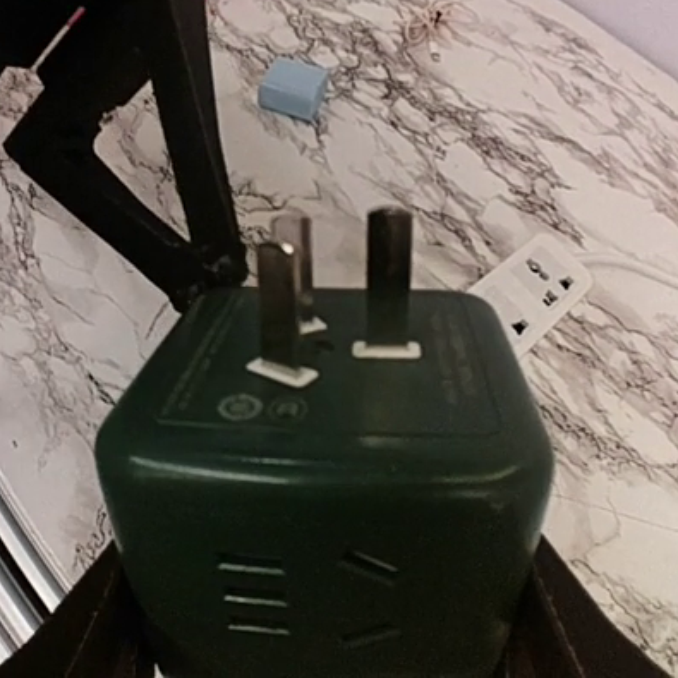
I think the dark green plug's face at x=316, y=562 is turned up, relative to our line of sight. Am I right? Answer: No
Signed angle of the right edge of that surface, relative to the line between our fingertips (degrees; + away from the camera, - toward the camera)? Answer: -6
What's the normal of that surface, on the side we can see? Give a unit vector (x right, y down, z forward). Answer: (-0.04, 0.43, -0.90)
